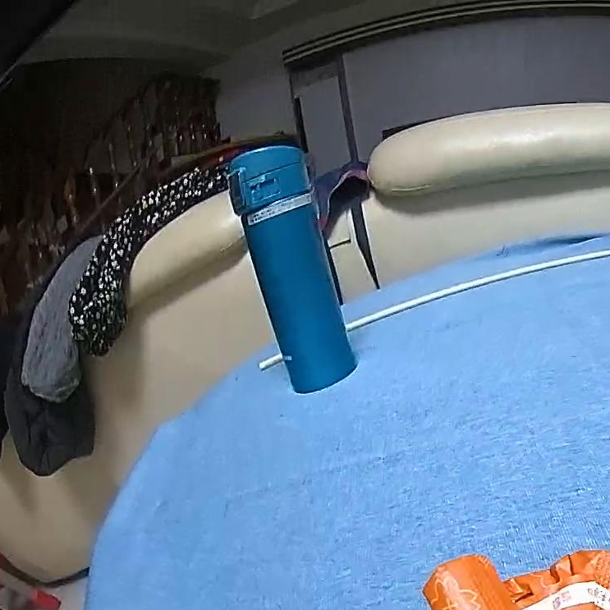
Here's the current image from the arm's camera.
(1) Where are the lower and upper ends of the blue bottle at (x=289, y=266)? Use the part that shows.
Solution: (x=330, y=385) and (x=257, y=147)
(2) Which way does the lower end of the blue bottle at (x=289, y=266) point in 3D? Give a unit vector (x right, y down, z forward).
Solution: [0.35, 0.91, 0.21]
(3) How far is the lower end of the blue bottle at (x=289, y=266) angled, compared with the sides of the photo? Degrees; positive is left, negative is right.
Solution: -17
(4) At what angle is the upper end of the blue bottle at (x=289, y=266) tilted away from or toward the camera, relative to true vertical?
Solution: toward by 2°
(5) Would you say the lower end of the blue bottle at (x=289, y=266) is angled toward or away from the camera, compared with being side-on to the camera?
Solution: away
